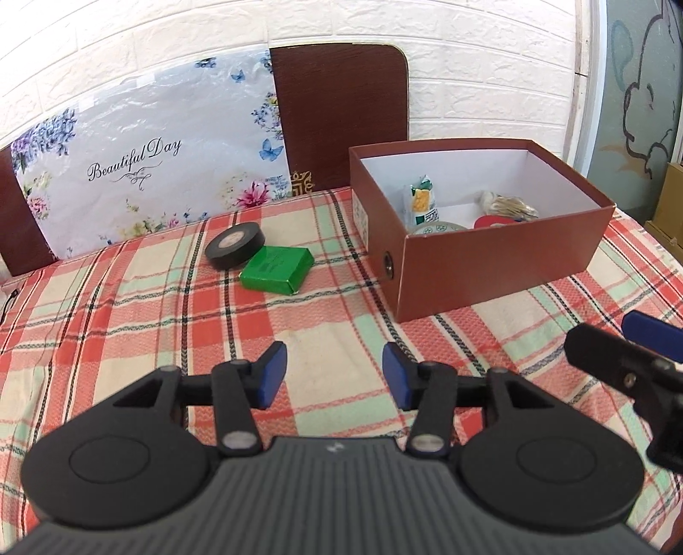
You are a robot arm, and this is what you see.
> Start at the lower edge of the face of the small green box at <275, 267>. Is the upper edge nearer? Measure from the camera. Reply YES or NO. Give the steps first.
Normal (right, down, forward): [-0.08, -0.75, -0.65]
Result: NO
